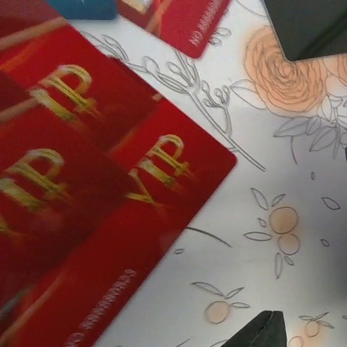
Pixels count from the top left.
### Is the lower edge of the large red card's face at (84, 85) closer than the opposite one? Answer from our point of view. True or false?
true

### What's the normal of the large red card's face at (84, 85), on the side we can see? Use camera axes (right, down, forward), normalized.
[0.20, -0.19, -0.96]

